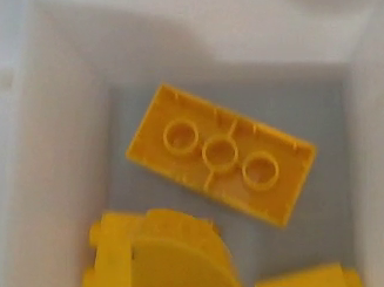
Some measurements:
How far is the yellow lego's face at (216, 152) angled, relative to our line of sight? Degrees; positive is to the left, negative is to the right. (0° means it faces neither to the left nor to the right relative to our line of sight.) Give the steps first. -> Normal (right, down, forward): [-0.09, -0.18, -0.98]
Result: 2
